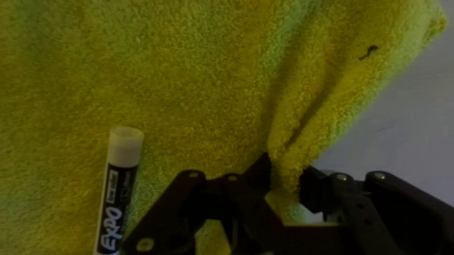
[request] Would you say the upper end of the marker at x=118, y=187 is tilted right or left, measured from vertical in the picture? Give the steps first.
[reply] Ends: upper x=128, y=127; lower x=106, y=254
Result: right
